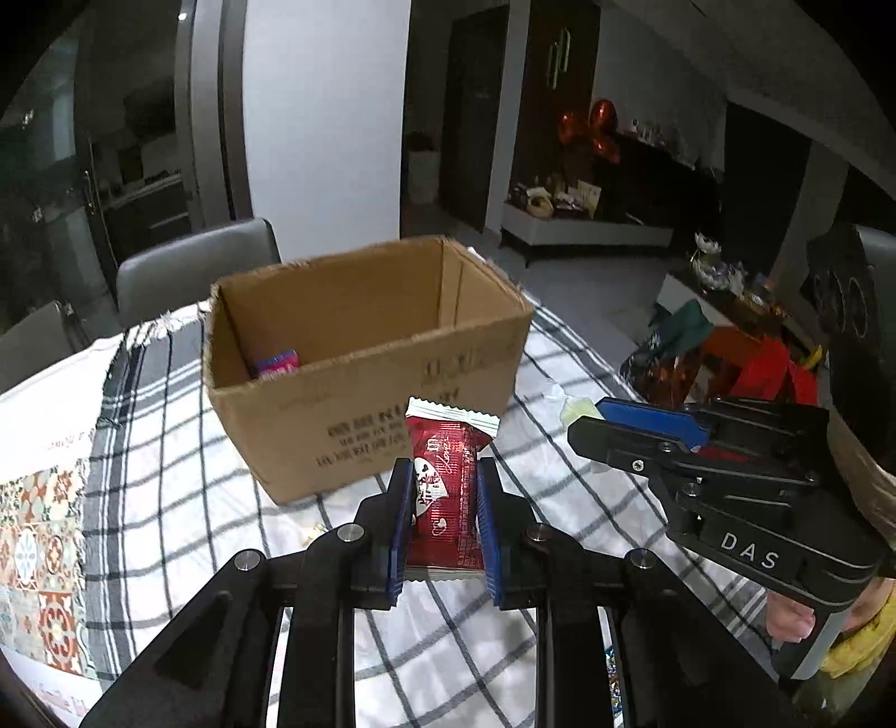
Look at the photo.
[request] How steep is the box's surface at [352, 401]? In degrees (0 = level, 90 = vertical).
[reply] 88 degrees
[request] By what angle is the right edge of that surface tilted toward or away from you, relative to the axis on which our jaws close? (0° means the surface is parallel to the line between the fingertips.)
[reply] 26 degrees away from me
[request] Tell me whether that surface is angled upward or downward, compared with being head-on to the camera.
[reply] Downward
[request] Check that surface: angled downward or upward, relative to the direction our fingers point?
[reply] Downward
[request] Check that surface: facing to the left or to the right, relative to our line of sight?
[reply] To the right
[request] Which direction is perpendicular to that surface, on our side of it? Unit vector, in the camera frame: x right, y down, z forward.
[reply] x=0.45, y=0.65, z=-0.62
